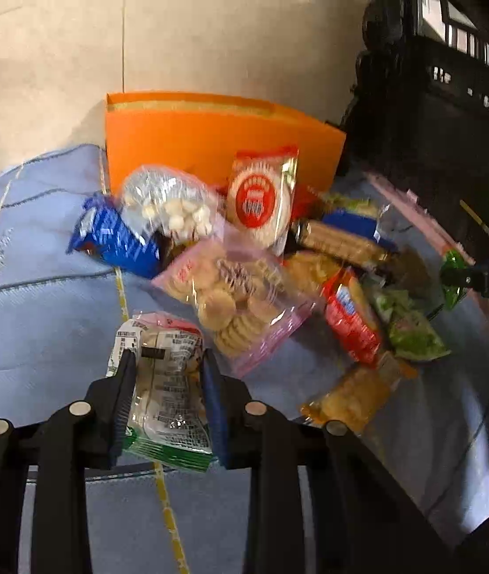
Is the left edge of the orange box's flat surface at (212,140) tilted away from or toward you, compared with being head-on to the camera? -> toward
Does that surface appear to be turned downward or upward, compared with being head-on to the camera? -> down
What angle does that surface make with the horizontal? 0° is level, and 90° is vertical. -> 89°
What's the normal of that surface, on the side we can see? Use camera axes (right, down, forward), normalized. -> (0.38, 0.73, -0.57)
